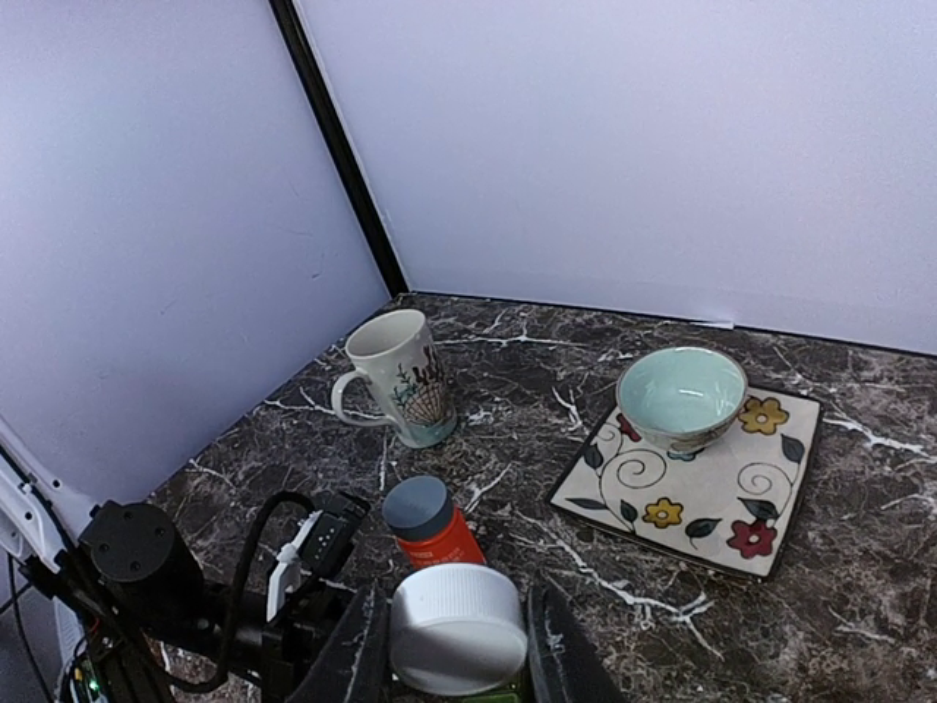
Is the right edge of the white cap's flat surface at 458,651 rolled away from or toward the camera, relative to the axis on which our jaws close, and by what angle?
2° away from the camera
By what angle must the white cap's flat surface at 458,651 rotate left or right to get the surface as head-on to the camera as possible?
turn it 3° left
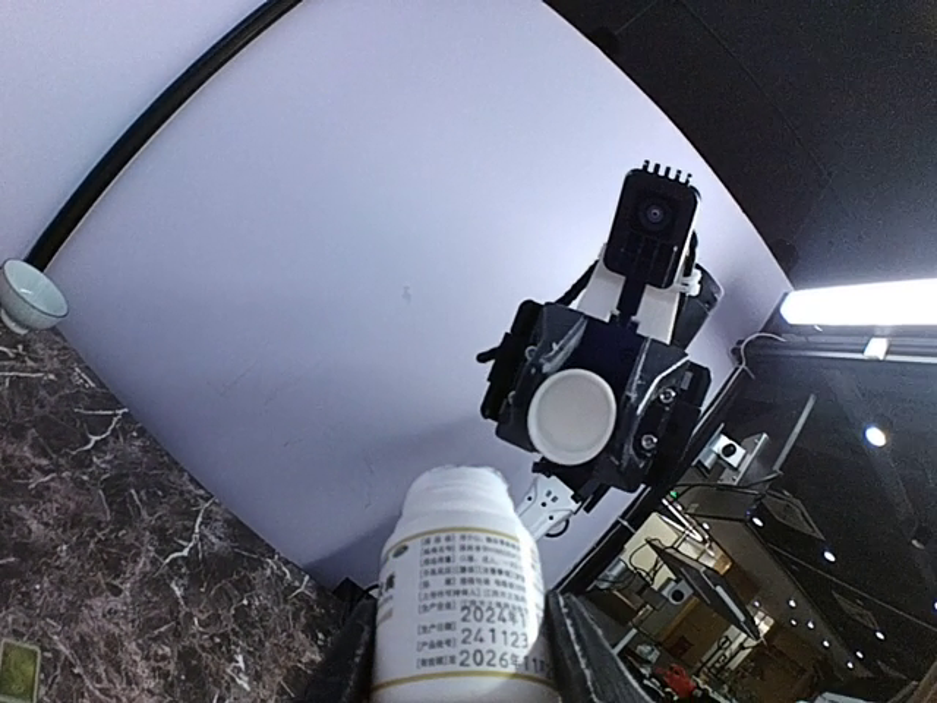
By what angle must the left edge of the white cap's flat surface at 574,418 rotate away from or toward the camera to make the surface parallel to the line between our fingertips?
turn it 23° toward the camera
